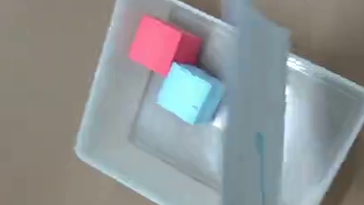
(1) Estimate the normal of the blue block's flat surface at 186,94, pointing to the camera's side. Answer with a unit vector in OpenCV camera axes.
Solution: (-0.44, 0.03, -0.90)
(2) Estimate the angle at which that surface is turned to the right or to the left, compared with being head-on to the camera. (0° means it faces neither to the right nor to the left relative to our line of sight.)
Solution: 25° to the left
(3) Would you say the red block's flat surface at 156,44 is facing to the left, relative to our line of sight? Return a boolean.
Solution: true
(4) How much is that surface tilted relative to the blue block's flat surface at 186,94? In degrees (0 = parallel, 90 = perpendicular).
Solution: 2°
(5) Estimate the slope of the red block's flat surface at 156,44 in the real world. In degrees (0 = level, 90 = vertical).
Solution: 1°
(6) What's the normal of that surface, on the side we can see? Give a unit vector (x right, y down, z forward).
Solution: (-0.46, 0.06, -0.89)
